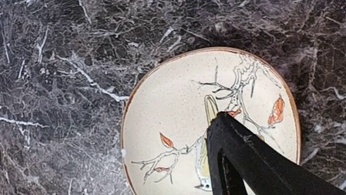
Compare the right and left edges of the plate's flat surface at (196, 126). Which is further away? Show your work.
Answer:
Normal (right, down, forward): x=-0.43, y=0.04, z=-0.90
Result: Left.
